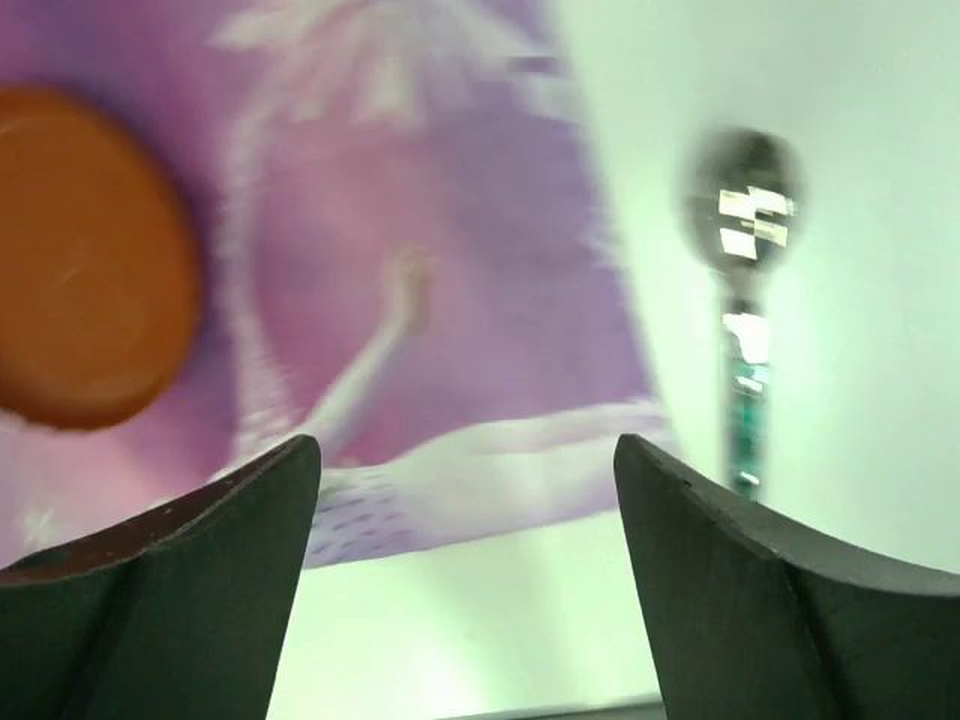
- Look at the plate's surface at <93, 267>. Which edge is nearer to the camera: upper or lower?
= Upper.
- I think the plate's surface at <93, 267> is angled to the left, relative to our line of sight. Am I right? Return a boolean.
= True
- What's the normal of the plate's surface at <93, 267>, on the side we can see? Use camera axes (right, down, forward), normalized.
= x=-0.16, y=0.27, z=-0.95
